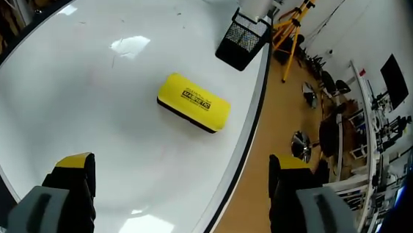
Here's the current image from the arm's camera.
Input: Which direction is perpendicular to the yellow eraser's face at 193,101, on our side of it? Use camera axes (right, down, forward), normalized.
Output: (0.31, -0.30, -0.90)
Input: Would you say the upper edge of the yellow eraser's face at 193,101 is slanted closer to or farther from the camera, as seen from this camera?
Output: Farther
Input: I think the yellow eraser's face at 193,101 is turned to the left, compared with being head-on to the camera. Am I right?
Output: Nope
